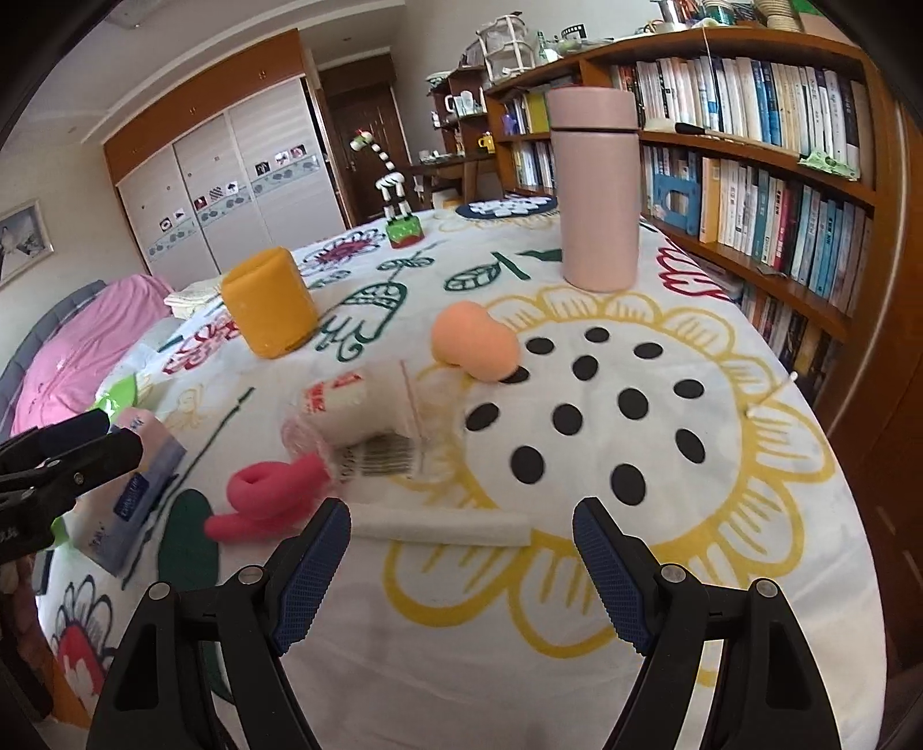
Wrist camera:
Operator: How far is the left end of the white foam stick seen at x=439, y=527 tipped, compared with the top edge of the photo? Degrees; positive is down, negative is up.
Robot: -5
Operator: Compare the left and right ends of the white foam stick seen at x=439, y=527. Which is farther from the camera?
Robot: Left.
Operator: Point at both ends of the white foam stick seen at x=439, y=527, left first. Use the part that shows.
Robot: x=346, y=515 and x=532, y=532
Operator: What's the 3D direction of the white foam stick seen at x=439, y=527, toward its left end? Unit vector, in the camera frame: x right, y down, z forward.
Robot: (-0.97, 0.04, 0.26)
